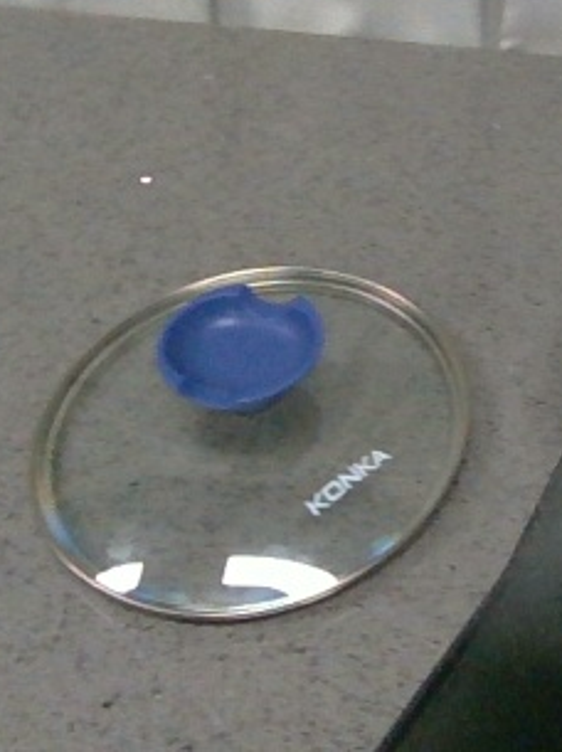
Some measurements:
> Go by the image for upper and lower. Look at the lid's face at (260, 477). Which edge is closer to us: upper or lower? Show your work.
Normal (right, down, forward): [-0.11, -0.68, -0.73]
Result: Lower.
